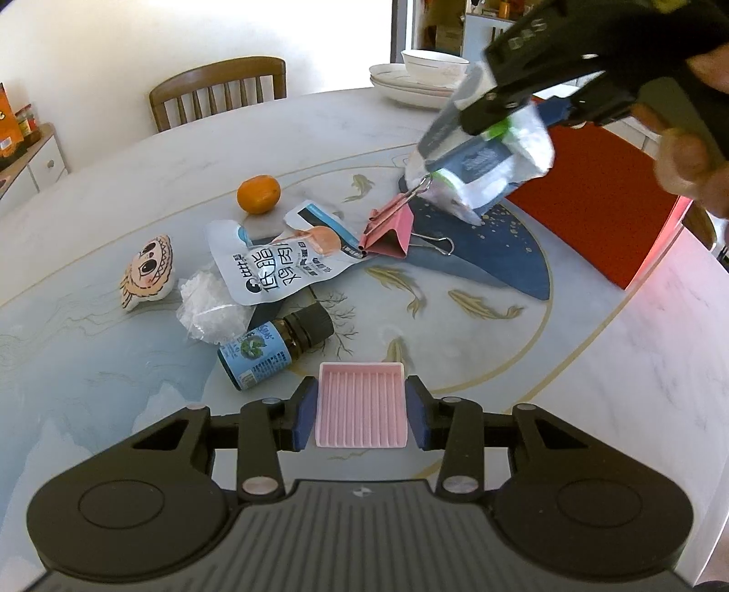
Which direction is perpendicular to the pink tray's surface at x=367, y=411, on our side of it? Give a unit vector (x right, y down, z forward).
[0.01, -0.43, -0.90]
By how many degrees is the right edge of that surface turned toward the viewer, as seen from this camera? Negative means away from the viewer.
-1
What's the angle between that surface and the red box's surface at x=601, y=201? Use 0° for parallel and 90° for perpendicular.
81°.
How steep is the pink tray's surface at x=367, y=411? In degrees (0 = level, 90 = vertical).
17°.
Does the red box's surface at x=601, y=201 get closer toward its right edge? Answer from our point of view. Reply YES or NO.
YES
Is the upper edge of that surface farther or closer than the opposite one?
Closer.
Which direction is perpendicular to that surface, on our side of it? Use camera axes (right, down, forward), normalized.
[-0.86, 0.36, -0.36]
